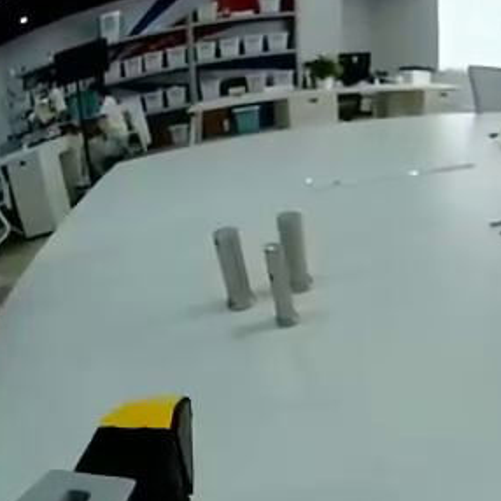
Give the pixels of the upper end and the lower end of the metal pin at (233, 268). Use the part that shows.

(224, 227) and (243, 309)

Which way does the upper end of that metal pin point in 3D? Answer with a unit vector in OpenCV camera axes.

x=-0.18, y=-0.90, z=-0.40

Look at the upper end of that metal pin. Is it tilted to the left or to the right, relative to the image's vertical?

to the left

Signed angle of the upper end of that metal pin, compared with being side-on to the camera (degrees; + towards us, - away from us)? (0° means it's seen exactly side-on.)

26

